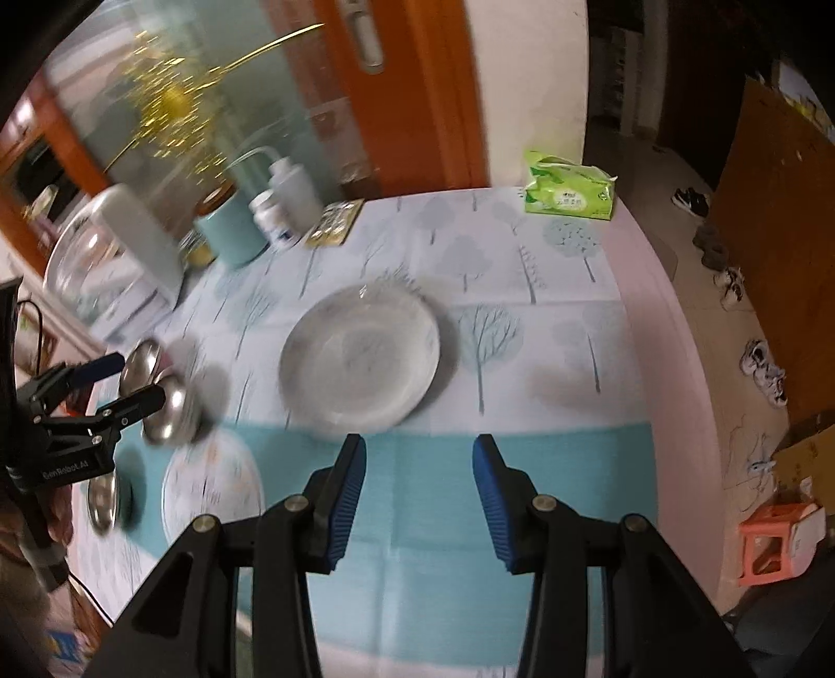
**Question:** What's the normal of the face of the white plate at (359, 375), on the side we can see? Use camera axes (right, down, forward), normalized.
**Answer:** x=-0.21, y=-0.49, z=-0.85

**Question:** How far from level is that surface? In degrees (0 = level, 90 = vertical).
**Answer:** 2 degrees.

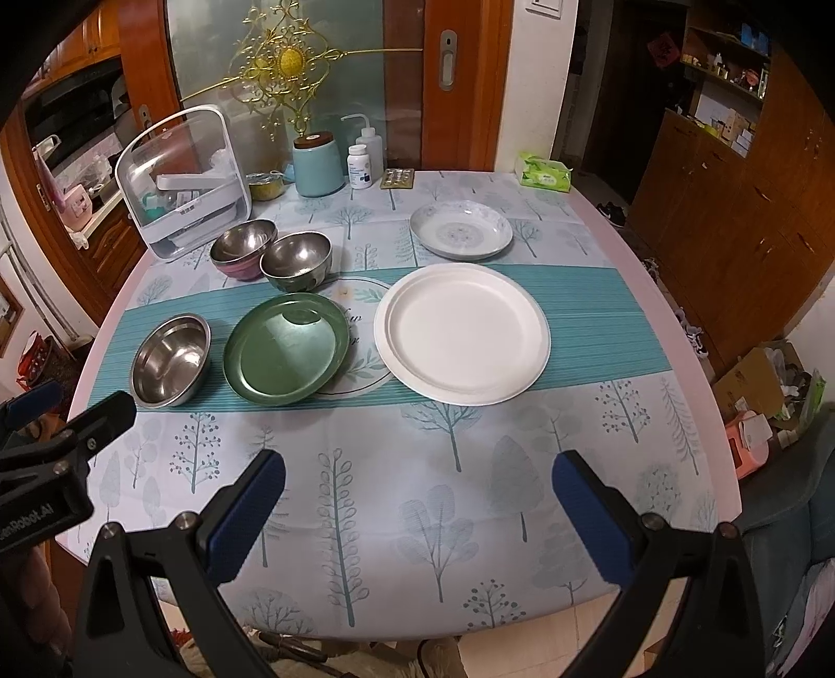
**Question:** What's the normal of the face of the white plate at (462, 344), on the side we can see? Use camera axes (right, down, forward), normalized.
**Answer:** x=0.00, y=-0.59, z=-0.81

